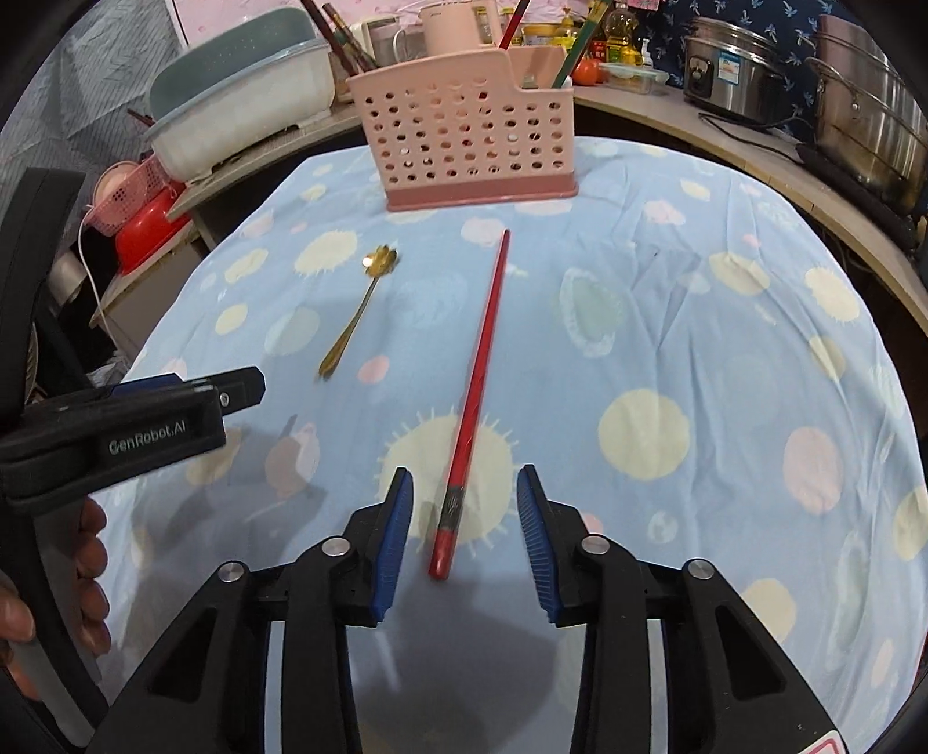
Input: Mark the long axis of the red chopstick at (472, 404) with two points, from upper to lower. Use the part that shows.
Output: (506, 229) and (437, 579)
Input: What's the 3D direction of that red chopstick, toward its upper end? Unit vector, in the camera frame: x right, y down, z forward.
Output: x=0.18, y=-0.80, z=0.58
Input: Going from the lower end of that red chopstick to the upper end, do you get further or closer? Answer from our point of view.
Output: further
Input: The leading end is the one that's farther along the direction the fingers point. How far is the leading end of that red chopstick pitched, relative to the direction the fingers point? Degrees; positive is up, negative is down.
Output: 41
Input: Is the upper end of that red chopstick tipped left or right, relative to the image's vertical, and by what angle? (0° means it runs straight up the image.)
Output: right by 11 degrees
